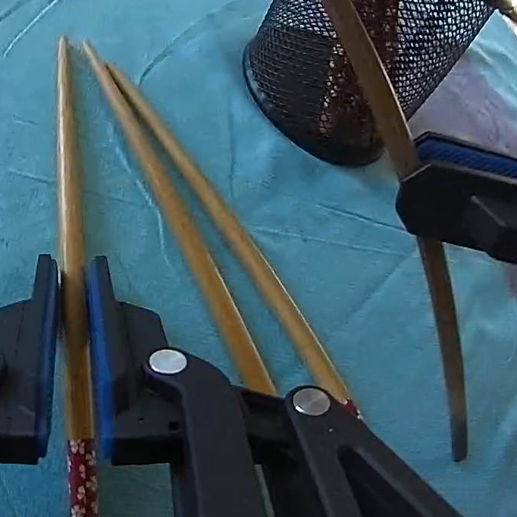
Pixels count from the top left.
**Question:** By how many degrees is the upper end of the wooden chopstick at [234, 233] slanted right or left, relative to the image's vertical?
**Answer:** 35° left

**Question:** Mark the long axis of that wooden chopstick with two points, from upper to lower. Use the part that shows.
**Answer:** [108, 63] and [347, 407]

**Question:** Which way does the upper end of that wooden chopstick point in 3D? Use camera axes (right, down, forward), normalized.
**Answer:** [-0.58, -0.81, 0.05]

